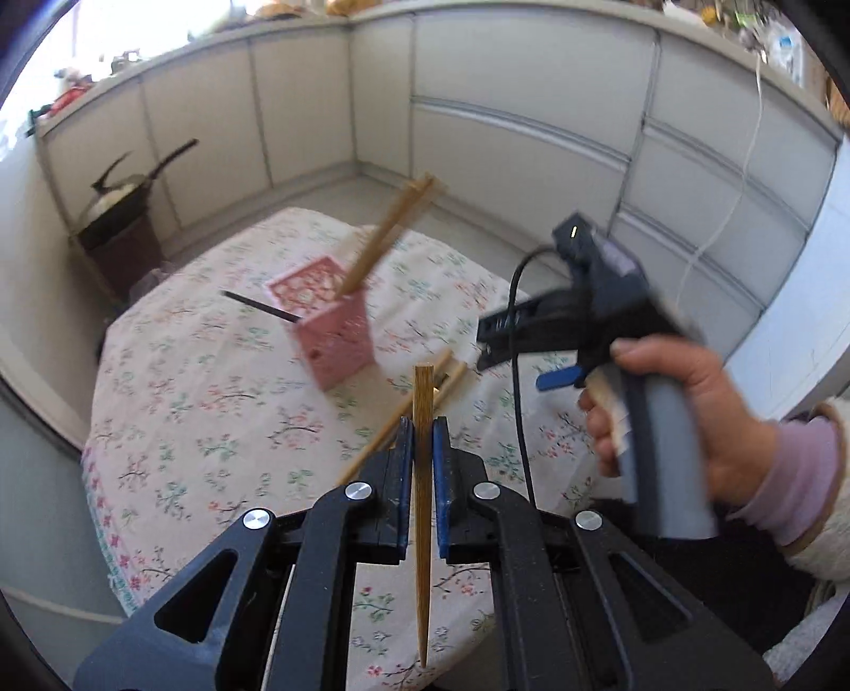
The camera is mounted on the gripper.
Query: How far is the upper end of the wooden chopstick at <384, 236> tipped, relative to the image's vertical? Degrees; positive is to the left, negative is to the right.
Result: -37
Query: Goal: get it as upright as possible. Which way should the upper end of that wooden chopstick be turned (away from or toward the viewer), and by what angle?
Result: turn it away from the viewer by 9°
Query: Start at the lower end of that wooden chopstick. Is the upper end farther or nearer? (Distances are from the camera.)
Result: nearer
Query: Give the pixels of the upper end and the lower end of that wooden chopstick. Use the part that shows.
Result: <432, 175> and <338, 300>
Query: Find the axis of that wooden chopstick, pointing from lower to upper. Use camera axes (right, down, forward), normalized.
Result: (0.58, -0.48, -0.66)
